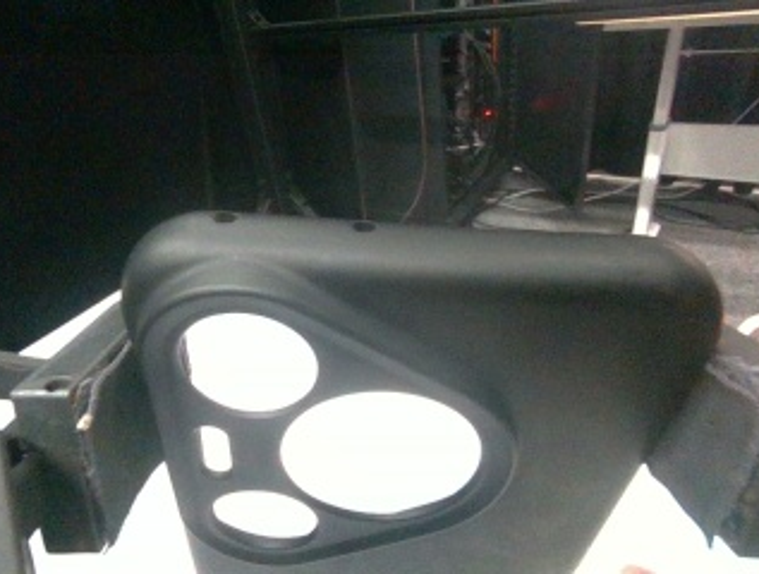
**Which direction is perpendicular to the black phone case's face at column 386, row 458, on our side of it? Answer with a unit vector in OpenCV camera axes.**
[0.02, 0.46, -0.89]

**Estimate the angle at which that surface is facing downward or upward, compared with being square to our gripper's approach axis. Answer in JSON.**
{"direction": "down", "degrees": 10}

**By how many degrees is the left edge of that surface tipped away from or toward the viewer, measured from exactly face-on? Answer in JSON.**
{"direction": "toward", "degrees": 2}

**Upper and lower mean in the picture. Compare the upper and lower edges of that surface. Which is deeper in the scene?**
Lower.

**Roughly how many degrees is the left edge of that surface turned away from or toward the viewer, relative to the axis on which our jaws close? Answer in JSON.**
{"direction": "away", "degrees": 3}

